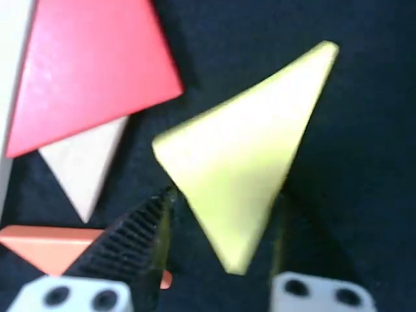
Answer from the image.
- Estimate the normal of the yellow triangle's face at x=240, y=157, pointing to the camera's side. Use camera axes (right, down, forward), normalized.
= (-0.01, 0.42, -0.91)
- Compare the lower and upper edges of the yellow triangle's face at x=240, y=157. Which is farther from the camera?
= lower
